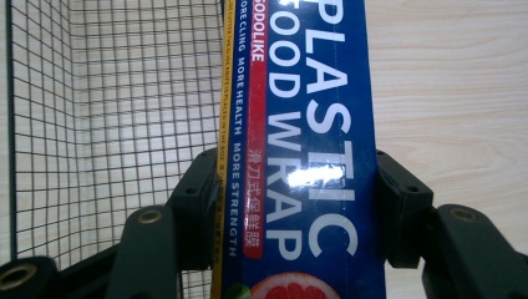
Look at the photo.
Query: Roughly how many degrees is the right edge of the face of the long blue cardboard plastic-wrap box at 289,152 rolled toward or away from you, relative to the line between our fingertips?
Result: 7 deg away
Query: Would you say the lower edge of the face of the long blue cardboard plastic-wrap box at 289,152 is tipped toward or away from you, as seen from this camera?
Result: toward
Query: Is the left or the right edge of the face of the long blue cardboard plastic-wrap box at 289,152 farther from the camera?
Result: right
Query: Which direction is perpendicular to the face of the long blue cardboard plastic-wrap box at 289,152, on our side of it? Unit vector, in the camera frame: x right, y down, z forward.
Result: [0.12, -0.22, -0.97]
